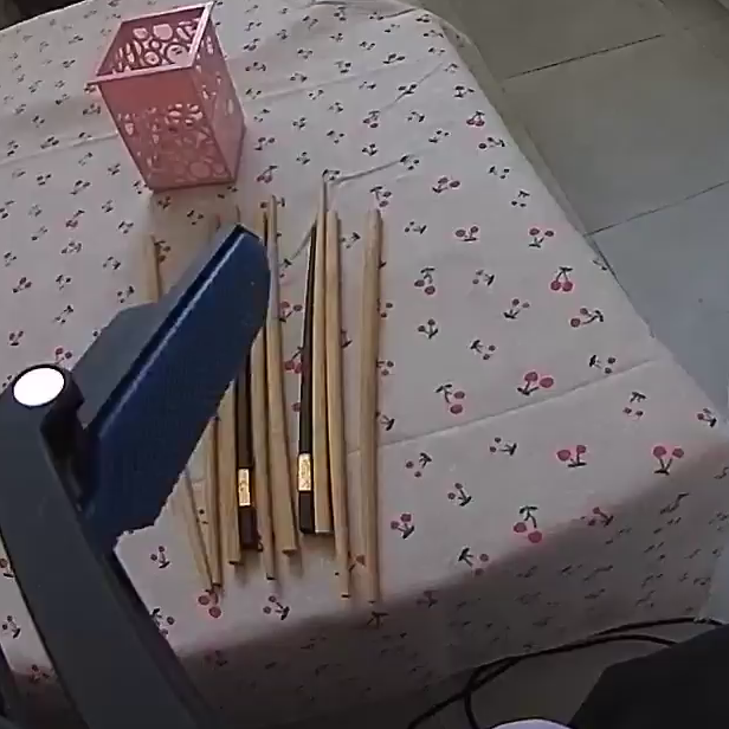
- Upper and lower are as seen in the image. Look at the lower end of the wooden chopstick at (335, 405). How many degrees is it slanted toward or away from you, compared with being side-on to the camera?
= 31° toward
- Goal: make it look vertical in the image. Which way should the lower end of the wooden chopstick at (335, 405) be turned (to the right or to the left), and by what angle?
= Turn it 2° left
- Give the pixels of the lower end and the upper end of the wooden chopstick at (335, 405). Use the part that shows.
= (347, 597) and (335, 211)
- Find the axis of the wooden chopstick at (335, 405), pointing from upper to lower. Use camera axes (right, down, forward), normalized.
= [0.02, 0.85, -0.53]
